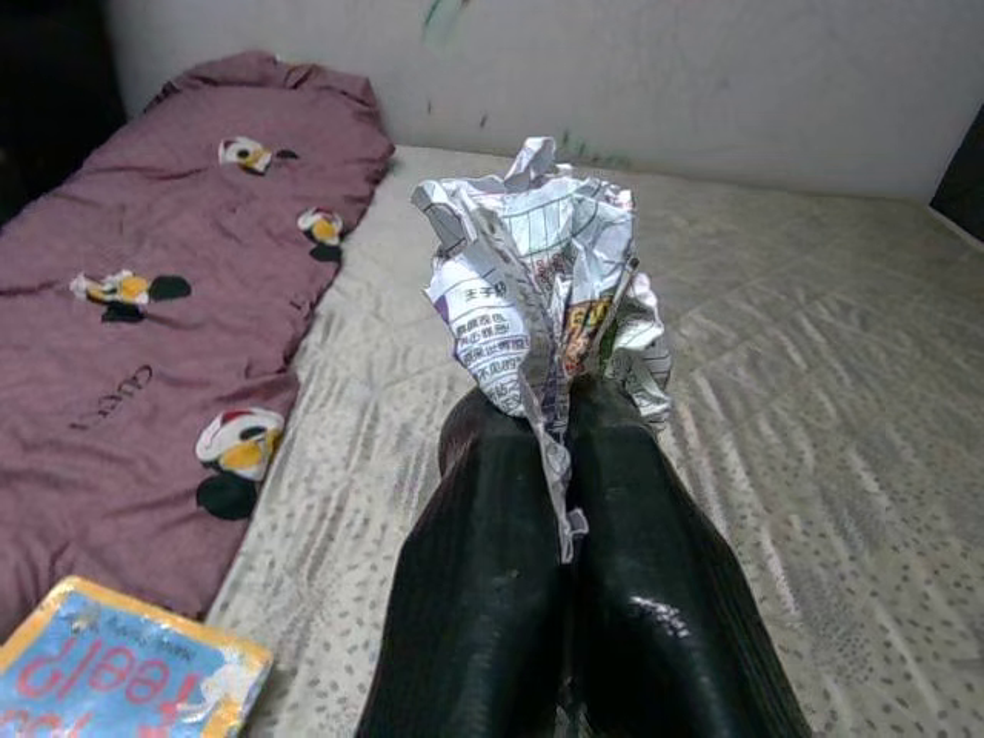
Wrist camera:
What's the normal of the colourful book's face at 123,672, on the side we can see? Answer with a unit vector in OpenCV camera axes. (0.19, -0.70, -0.69)
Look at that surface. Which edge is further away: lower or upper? upper
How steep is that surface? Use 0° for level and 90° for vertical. 8°
